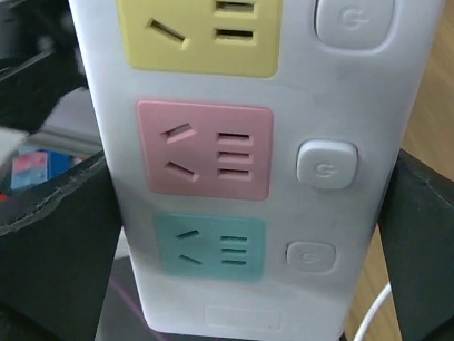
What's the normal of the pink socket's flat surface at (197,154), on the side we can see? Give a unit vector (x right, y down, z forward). [-0.09, 0.70, -0.71]
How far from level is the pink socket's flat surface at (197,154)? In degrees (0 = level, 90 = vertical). 66°
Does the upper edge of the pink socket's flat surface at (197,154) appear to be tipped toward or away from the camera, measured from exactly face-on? toward the camera
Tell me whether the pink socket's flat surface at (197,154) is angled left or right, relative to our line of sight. left
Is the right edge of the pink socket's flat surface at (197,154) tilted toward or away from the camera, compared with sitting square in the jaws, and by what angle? 1° toward the camera
